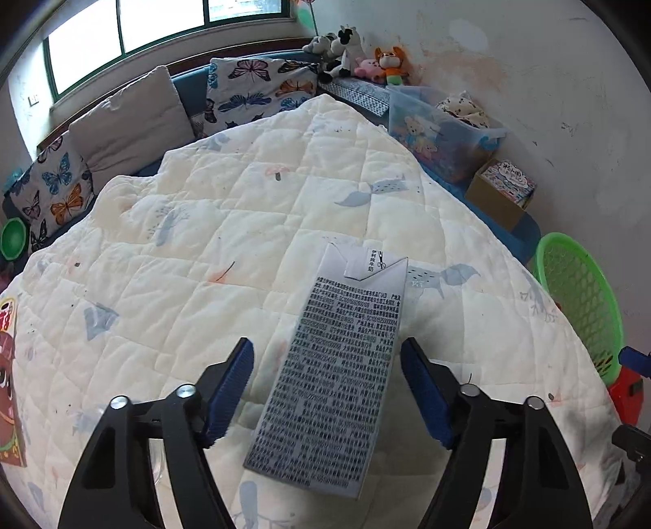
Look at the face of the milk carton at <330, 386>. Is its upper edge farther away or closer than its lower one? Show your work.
Normal (right, down, forward): [0.00, -0.64, -0.77]
Result: Farther away.
